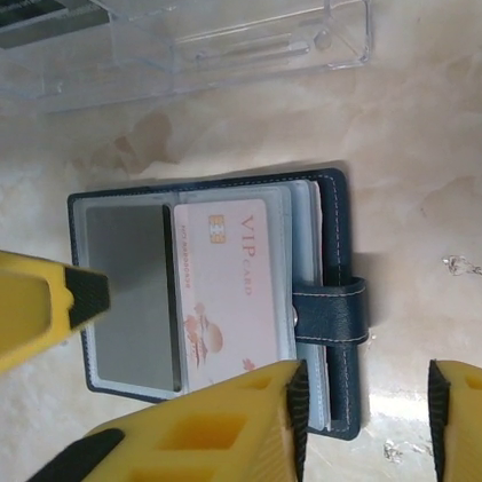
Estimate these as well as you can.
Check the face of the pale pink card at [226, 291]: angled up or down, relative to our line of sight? down
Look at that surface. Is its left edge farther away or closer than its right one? farther away
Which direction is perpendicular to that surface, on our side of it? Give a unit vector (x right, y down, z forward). (-0.68, 0.11, -0.72)
